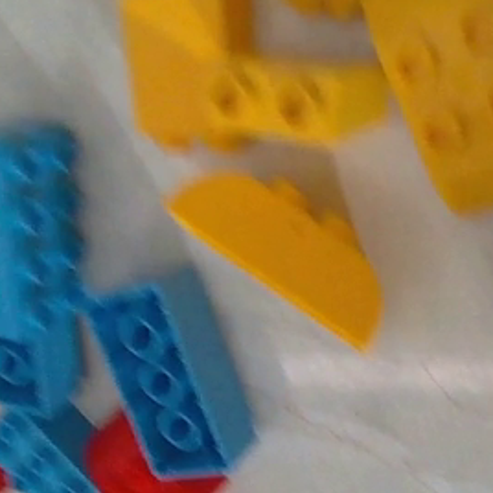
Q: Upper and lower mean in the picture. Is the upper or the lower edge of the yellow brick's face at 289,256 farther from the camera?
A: The upper edge
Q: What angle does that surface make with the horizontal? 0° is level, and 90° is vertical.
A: 34°
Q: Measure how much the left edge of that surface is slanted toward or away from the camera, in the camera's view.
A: Away from the camera by 7°
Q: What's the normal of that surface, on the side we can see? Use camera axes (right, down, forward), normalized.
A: (-0.17, -0.22, -0.96)
